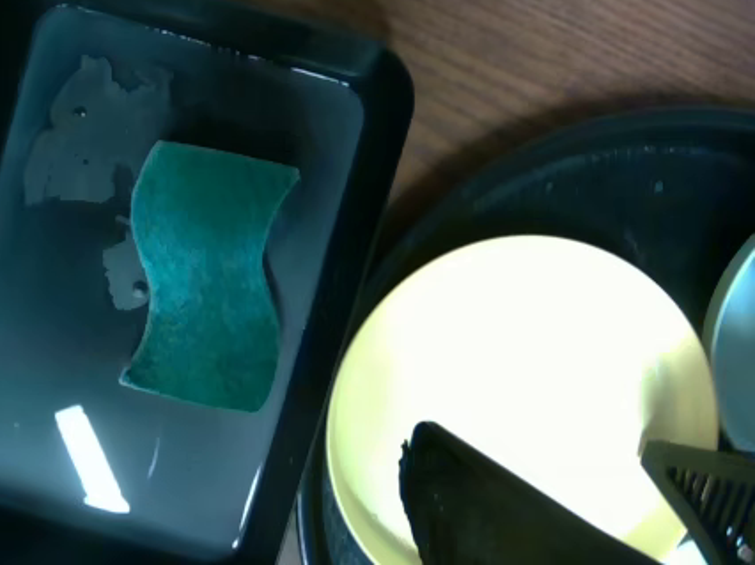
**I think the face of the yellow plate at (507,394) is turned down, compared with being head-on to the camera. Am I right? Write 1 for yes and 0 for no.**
1

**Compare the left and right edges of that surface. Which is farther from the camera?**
the right edge

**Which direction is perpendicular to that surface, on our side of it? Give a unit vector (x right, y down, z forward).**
[0.31, 0.13, -0.94]

